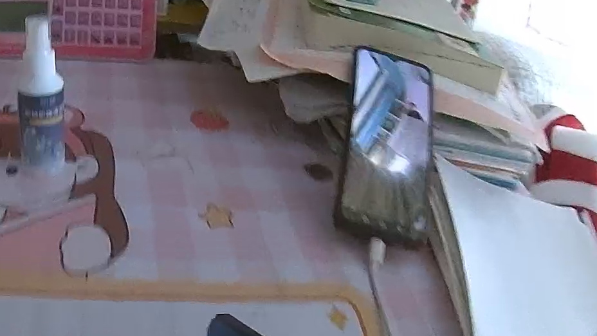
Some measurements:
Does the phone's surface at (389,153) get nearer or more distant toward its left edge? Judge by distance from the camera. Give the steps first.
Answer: Normal (right, down, forward): [0.18, -0.39, -0.90]
Result: Nearer.
